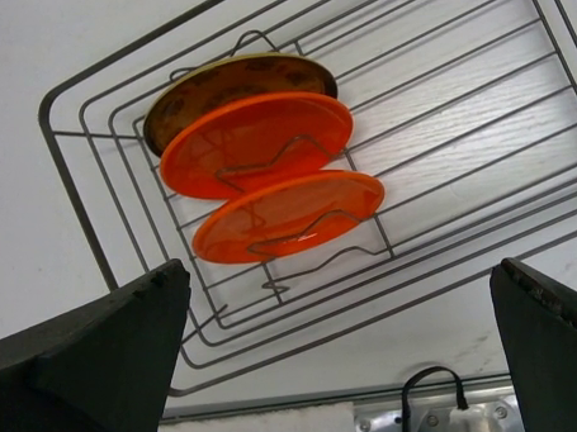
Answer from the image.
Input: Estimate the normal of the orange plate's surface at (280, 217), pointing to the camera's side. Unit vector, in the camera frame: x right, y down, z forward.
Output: x=0.24, y=0.88, z=-0.41
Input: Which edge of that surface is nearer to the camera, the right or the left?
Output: The left edge
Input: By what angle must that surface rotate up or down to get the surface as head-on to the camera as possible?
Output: Turn it 65 deg up
